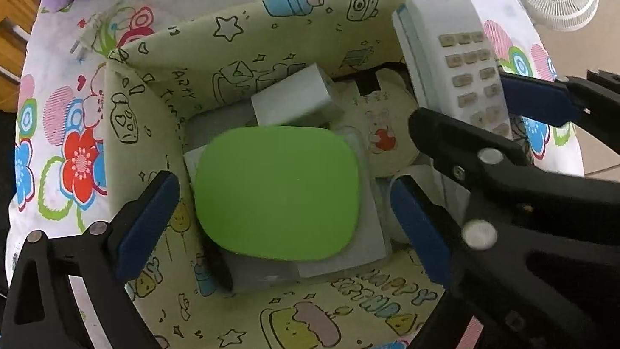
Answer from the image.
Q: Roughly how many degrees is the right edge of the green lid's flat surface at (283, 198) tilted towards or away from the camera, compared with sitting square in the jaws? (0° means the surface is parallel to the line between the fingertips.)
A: 9 degrees towards
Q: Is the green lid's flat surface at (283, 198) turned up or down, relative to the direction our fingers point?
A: Up
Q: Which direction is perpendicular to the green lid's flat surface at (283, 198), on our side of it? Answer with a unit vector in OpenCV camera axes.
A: [-0.04, -0.01, -1.00]
